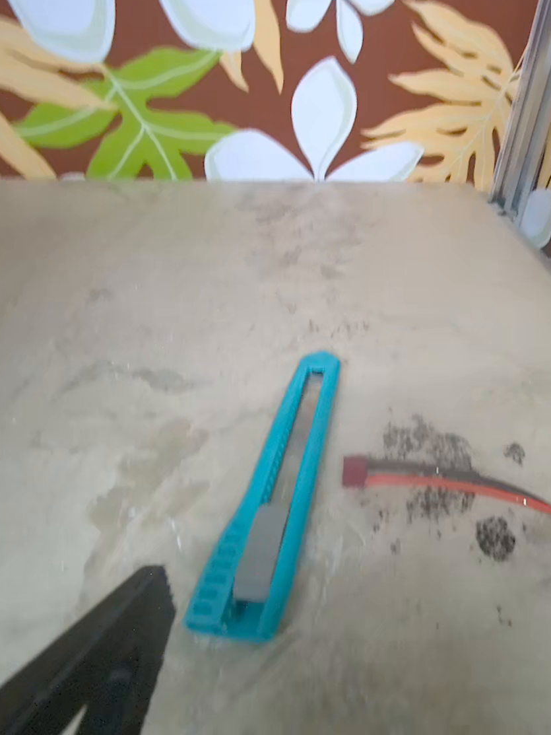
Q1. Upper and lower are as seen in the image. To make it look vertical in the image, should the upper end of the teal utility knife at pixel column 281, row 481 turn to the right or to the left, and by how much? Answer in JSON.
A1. {"turn": "left", "degrees": 19}

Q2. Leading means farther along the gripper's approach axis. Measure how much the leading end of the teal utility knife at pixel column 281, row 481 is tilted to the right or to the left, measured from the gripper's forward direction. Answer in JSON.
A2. {"direction": "right", "degrees": 6}

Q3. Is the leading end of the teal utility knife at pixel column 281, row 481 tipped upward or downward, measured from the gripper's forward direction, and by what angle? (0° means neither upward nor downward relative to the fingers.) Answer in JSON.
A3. {"direction": "up", "degrees": 9}

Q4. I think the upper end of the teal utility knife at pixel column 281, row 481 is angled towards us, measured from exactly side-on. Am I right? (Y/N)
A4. N

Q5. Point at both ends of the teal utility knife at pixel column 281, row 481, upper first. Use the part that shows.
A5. column 326, row 352 and column 226, row 640

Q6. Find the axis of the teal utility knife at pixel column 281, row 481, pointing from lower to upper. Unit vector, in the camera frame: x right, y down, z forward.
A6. [0.30, -0.62, 0.73]

